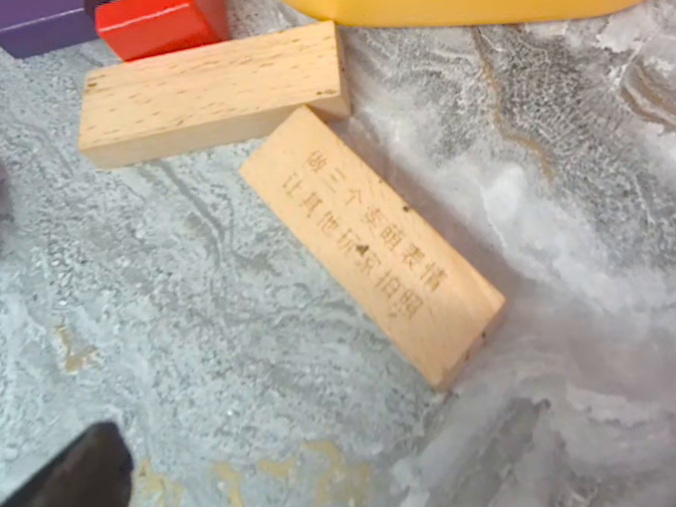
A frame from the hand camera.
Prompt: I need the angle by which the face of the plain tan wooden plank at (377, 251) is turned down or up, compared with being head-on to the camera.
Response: 15° up

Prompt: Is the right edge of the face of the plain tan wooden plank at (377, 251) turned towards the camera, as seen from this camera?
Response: yes

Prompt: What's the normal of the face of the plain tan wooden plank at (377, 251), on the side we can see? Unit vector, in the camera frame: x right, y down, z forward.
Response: [-0.25, -0.26, -0.93]

